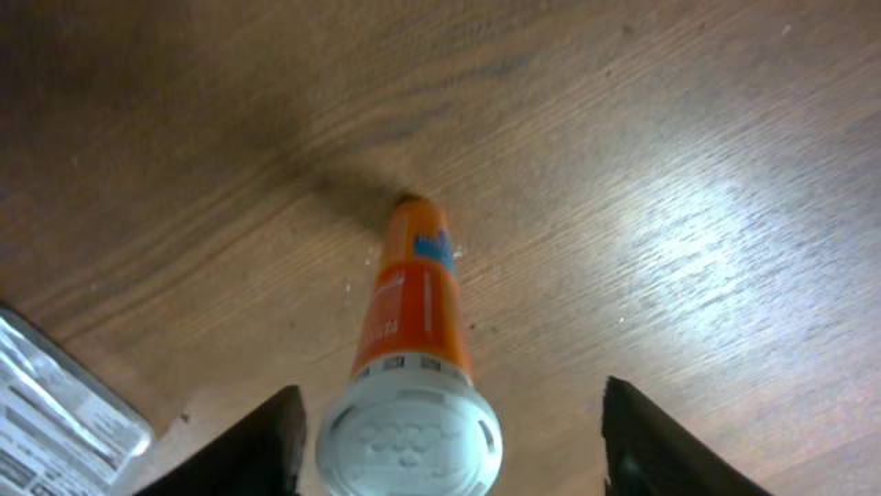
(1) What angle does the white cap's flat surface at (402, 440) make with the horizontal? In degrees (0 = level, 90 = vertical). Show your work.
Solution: Normal (right, down, forward): [0.01, 0.27, -0.96]
Up: [0.04, 0.35, -0.94]
Result: 5°.
